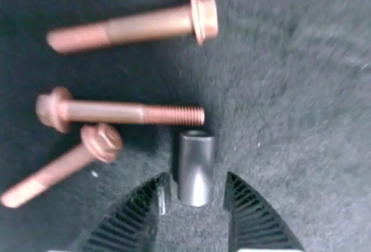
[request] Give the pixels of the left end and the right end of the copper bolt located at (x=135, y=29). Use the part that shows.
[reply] (x=48, y=44) and (x=217, y=15)
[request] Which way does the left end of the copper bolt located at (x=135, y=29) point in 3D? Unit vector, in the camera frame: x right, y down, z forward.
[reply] x=-0.98, y=0.13, z=0.12
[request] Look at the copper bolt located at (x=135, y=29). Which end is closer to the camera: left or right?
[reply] the right end
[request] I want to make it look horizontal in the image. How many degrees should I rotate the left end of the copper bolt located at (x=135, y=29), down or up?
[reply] turn it up by 10°
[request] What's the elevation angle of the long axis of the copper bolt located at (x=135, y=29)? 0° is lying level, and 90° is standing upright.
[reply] 1°
